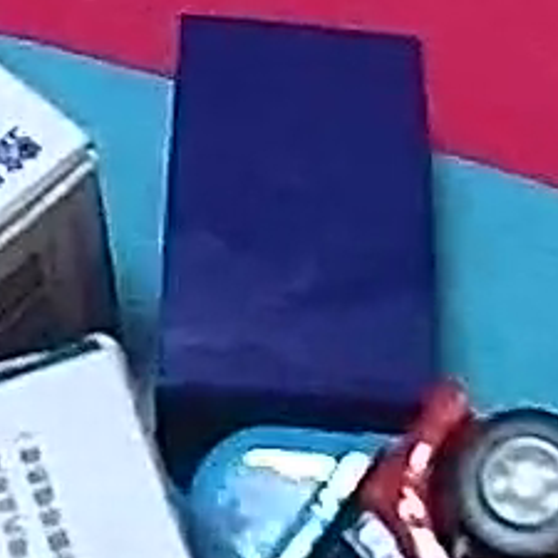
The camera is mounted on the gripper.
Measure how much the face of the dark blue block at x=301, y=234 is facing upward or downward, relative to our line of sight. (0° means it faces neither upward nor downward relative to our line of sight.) up by 36 deg
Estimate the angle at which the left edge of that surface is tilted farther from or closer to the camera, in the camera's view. closer by 5 deg
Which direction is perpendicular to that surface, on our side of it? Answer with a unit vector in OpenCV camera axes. x=0.06, y=-0.56, z=-0.83
